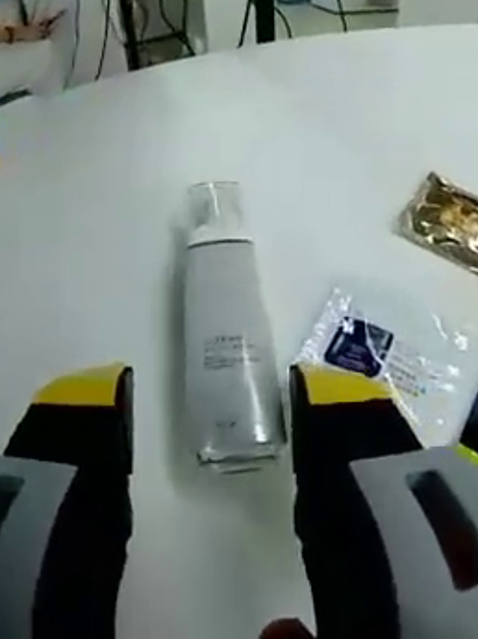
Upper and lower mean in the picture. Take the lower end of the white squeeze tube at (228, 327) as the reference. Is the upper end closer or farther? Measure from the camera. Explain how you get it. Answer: Ends: upper (214, 182); lower (242, 470)
Axis, lower to upper (right, down, forward): (-0.10, -0.84, 0.53)
Result: farther
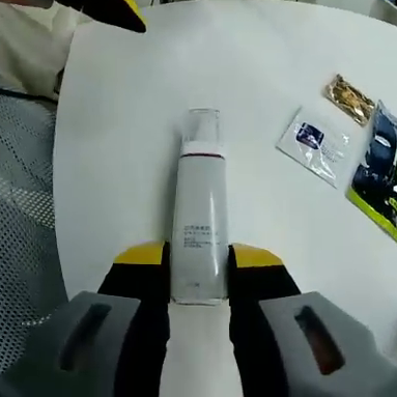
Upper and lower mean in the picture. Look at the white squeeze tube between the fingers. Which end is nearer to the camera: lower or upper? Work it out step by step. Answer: Ends: upper (206, 109); lower (197, 304)
Axis, lower to upper (right, down, forward): (0.05, -0.90, 0.42)
Result: the lower end
